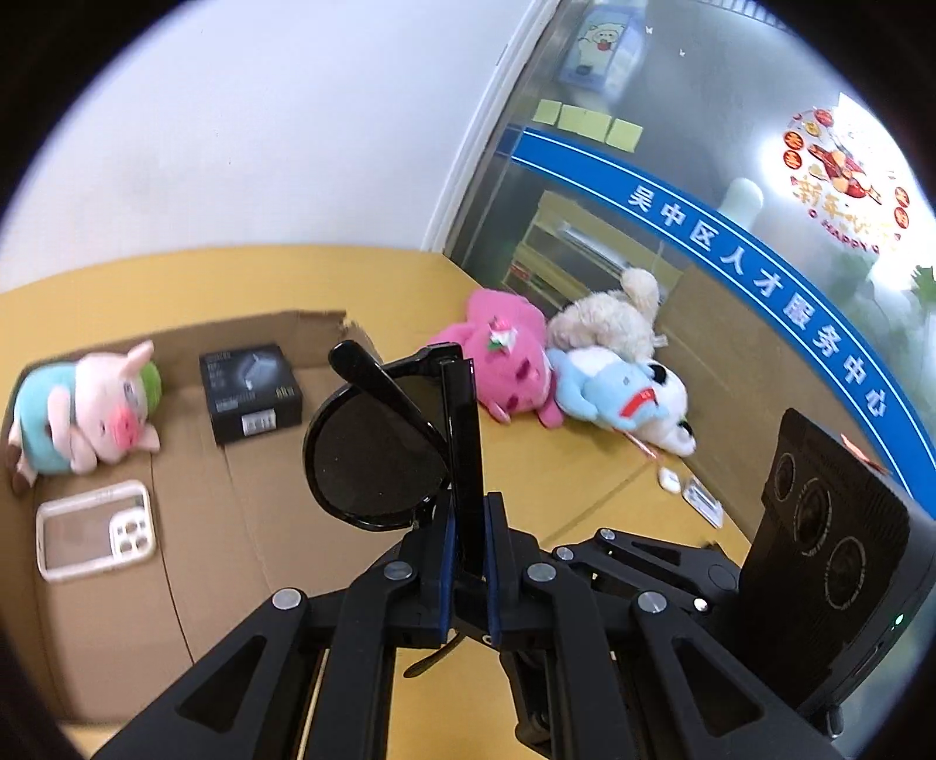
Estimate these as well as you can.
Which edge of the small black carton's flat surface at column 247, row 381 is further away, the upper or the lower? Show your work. Normal (right, down, forward): x=0.36, y=-0.75, z=-0.56
Result: upper
